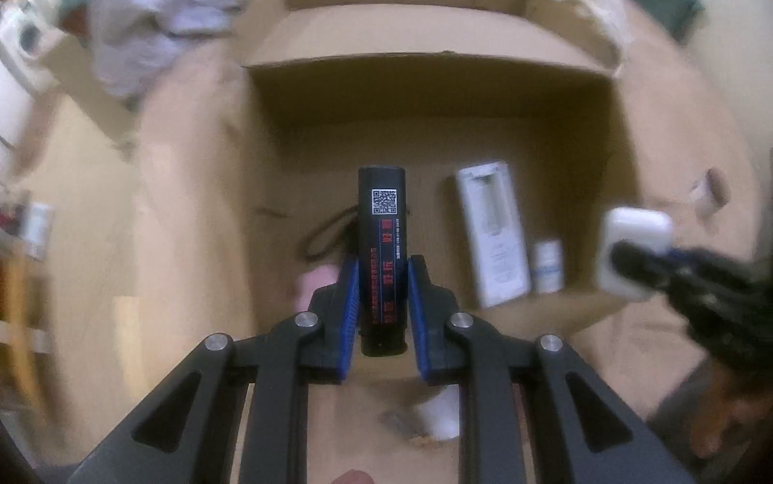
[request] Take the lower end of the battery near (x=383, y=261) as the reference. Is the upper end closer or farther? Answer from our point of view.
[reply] Closer
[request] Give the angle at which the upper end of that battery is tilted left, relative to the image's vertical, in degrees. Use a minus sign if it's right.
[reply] 1
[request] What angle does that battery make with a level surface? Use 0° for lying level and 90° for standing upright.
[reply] 20 deg
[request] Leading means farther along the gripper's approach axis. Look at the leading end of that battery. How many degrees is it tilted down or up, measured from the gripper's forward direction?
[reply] 71 deg up
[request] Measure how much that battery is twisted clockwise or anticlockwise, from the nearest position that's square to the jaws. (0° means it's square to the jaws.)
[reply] 1 deg anticlockwise
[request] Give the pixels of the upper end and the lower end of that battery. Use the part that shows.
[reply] (x=381, y=166) and (x=385, y=356)
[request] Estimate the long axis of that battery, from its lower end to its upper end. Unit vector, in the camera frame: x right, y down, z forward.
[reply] x=-0.02, y=-0.99, z=-0.12
